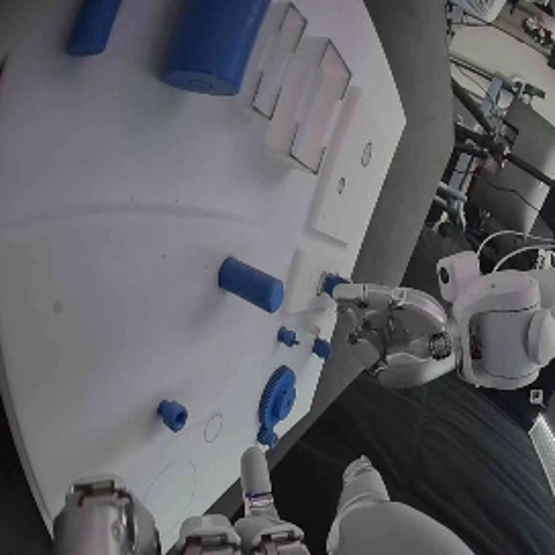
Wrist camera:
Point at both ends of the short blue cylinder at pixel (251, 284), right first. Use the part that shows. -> (283, 301) and (219, 268)
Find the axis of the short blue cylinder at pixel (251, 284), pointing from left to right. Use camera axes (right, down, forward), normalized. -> x=0.80, y=0.35, z=-0.48
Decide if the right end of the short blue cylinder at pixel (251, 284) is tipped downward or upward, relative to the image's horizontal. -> Down.
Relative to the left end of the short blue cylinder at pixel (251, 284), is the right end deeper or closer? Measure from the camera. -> Closer.
